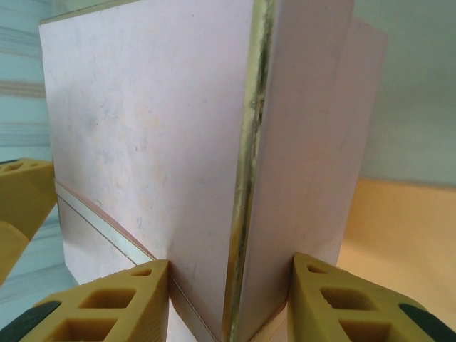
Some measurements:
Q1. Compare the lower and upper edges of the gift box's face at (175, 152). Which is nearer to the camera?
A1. upper

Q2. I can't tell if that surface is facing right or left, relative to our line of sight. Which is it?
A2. left

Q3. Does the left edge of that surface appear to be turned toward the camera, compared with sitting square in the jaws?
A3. no

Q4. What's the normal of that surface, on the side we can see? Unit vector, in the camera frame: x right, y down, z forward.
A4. [-0.69, 0.16, -0.70]

